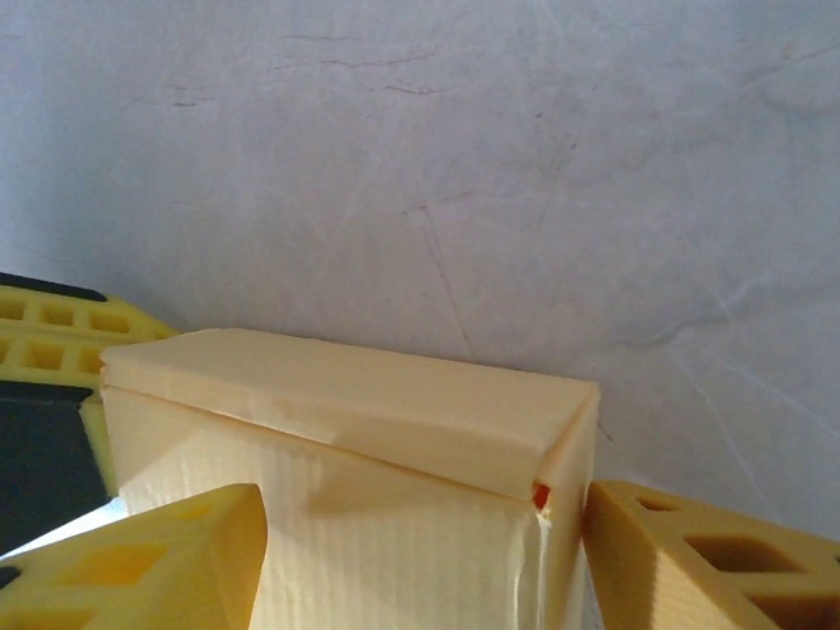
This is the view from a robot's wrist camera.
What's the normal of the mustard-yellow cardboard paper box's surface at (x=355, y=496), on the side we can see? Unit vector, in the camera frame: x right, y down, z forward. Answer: [-0.46, 0.18, -0.87]
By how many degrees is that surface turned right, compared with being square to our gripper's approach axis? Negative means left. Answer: -29
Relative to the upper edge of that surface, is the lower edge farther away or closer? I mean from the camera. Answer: Farther away.
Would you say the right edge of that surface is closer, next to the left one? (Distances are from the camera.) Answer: Yep.
